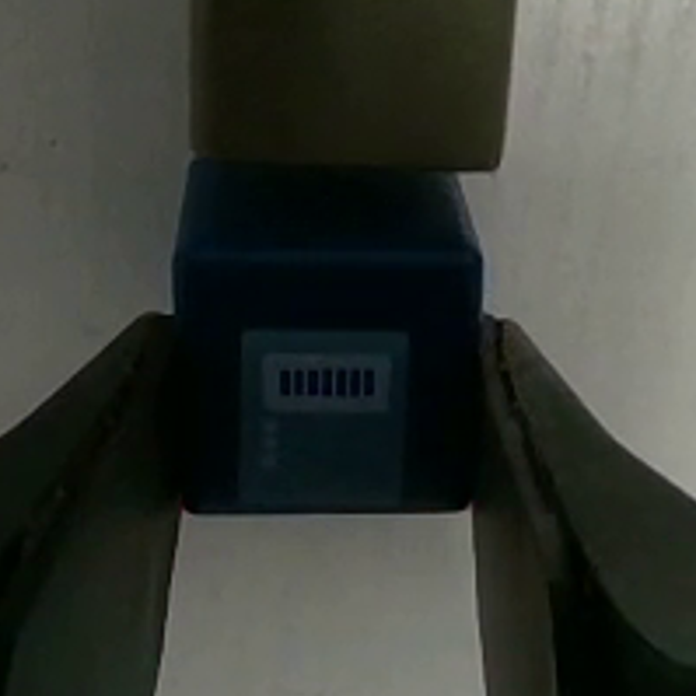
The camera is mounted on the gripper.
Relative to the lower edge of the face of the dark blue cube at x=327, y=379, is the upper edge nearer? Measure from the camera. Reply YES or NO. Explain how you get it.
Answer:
Normal (right, down, forward): [0.06, 0.37, -0.93]
Result: YES
